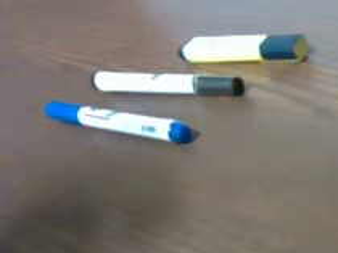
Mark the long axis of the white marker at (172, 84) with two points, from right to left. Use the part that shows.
(243, 86) and (92, 81)
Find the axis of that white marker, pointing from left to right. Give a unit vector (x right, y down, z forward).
[0.72, -0.02, -0.69]
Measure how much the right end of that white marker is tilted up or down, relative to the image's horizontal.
2° down
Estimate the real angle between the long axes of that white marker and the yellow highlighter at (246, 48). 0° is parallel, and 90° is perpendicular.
2°
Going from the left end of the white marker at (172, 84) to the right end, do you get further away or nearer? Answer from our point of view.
nearer
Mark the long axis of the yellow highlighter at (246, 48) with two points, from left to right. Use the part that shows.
(178, 50) and (308, 46)
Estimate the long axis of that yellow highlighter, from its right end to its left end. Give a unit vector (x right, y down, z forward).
[-0.72, 0.06, 0.70]
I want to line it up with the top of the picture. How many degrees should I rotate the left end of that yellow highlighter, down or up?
turn it 2° up
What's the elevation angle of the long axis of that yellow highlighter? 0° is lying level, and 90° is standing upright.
2°
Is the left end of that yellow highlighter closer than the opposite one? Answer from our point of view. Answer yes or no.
no
